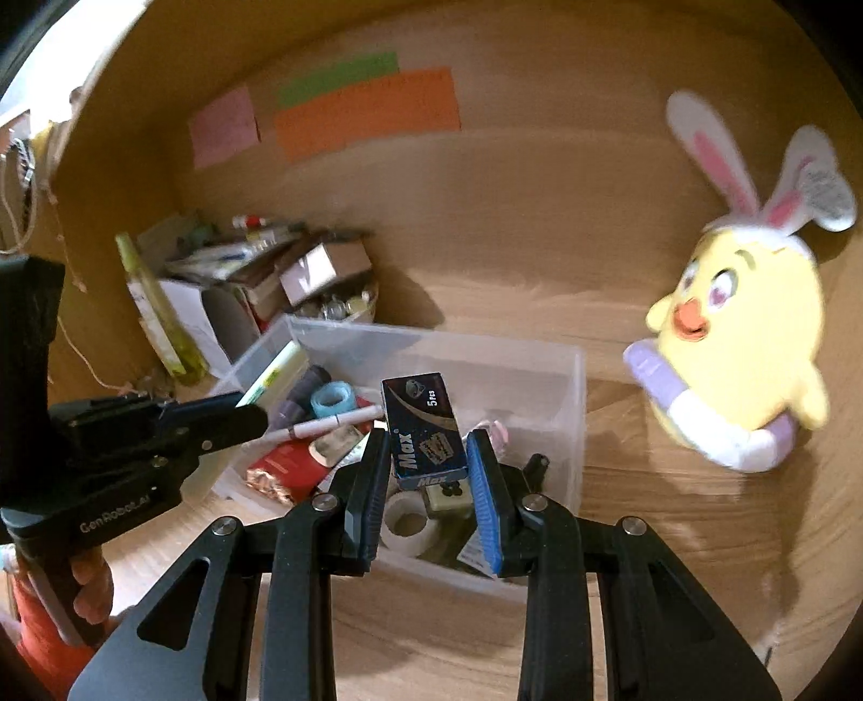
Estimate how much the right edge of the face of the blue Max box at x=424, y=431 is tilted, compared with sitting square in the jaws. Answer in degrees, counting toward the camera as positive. 0
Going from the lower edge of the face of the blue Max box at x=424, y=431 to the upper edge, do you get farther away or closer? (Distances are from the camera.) Farther away.
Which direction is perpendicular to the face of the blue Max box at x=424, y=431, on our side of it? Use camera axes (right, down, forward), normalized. x=0.02, y=-0.70, z=-0.72
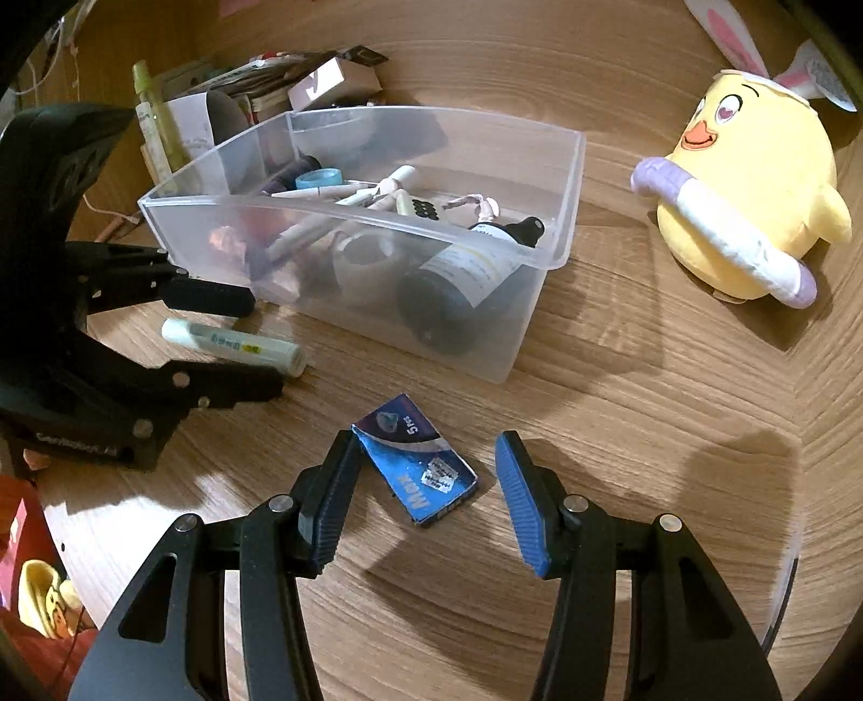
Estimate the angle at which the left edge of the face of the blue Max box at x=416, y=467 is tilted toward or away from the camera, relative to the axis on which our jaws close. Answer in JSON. {"direction": "away", "degrees": 2}
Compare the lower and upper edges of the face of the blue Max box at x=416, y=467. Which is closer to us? Lower.
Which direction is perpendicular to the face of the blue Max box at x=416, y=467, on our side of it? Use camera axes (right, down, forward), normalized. x=-0.03, y=-0.63, z=-0.78
